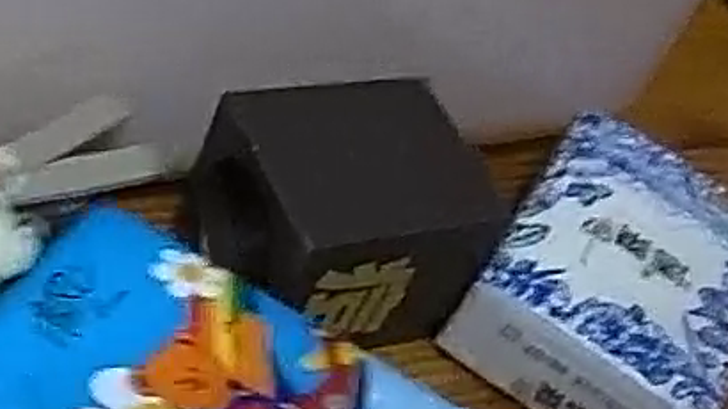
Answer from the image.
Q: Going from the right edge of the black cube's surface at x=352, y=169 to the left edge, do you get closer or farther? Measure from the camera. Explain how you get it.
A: Normal (right, down, forward): [0.36, -0.66, -0.66]
Result: closer
